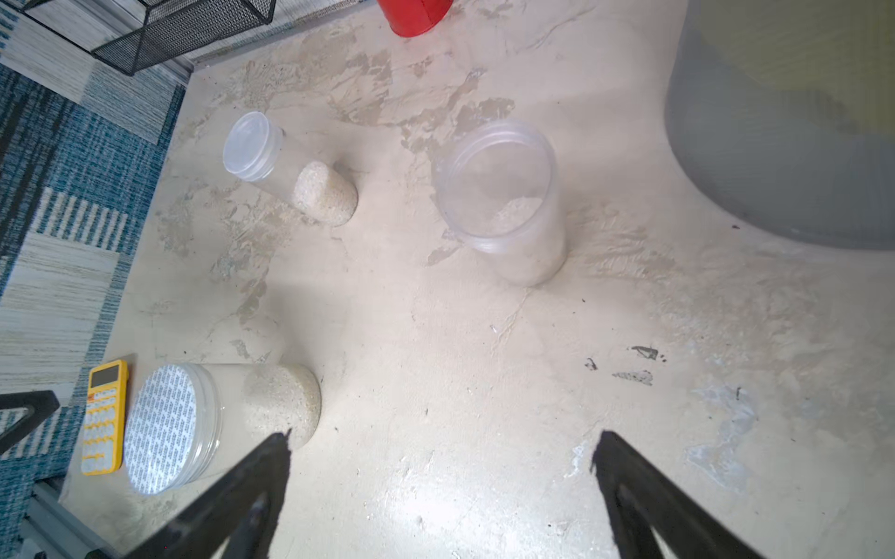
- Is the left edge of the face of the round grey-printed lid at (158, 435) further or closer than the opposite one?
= Further.
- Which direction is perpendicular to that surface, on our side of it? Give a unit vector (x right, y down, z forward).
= (-0.37, -0.22, -0.90)
